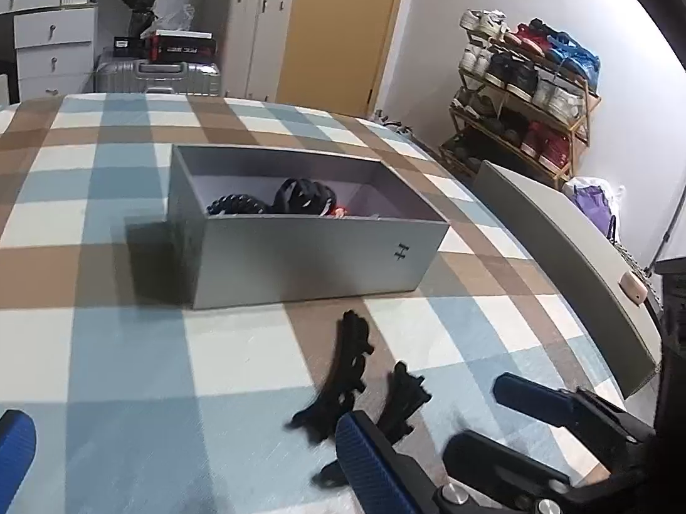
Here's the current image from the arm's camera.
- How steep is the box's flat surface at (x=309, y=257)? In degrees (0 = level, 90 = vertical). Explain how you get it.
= Normal (right, down, forward): (0.47, 0.62, -0.63)
Up: (0.35, -0.77, -0.53)
Result: 89°
